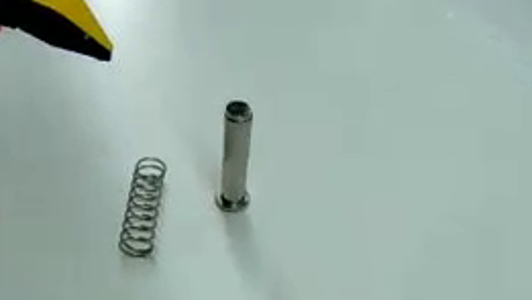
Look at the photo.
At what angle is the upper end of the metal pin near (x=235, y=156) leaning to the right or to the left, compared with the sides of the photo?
5 degrees to the right
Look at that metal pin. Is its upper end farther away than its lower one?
nope
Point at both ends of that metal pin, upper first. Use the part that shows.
(x=240, y=101) and (x=231, y=211)
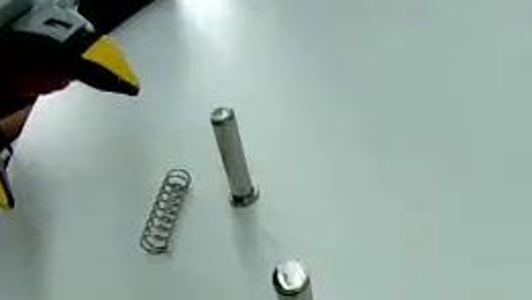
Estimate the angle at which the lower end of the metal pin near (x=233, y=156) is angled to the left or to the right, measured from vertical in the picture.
16 degrees to the right
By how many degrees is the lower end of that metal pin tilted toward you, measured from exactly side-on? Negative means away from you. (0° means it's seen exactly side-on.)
-38
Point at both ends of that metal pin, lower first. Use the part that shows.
(x=247, y=205) and (x=220, y=107)
